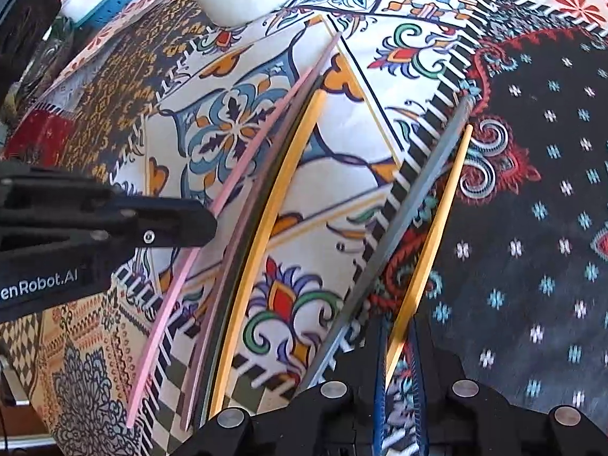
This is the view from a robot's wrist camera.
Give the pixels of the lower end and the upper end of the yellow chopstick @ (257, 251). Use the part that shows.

(214, 419) and (323, 90)

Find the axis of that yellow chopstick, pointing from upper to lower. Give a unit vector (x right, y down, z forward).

[-0.33, 0.93, -0.16]

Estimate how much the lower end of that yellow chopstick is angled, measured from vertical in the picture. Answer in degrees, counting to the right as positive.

-18

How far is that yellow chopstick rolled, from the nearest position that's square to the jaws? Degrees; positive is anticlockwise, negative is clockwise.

-18

